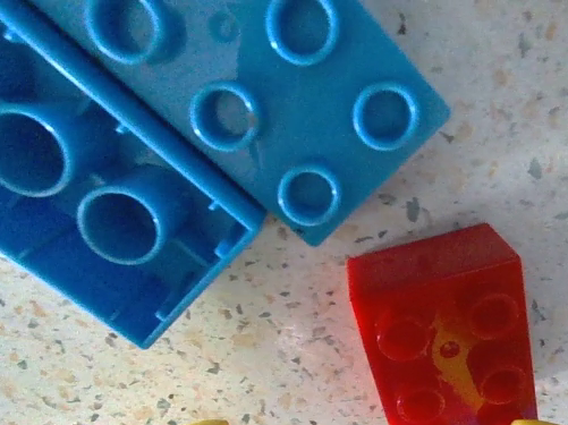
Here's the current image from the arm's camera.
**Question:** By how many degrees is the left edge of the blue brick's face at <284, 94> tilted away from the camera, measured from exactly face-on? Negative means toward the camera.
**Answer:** 4

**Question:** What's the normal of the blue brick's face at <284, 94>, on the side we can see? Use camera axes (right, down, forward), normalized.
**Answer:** (-0.07, 0.27, -0.96)

